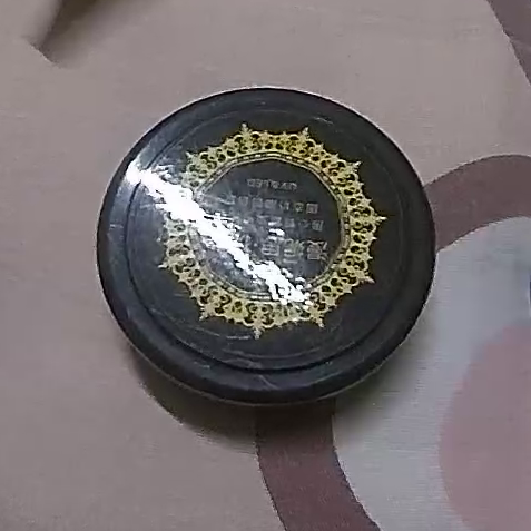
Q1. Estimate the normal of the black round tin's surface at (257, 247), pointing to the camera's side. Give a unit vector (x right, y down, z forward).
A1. x=0.01, y=-0.27, z=-0.96

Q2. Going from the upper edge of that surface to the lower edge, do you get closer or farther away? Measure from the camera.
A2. closer

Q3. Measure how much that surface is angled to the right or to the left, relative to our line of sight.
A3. 0 degrees

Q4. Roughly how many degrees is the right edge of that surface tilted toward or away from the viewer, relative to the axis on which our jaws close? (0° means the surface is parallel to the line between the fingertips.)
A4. toward by 1 degree

